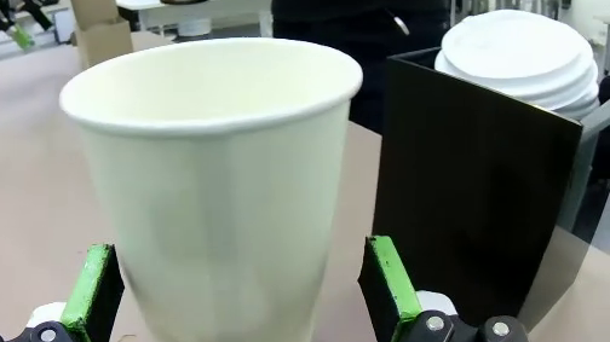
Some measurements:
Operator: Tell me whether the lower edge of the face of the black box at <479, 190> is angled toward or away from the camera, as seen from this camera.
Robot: Away.
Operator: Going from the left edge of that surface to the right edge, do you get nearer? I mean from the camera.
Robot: Yes.
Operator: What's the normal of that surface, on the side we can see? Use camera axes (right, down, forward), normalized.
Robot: [-0.82, 0.29, -0.50]
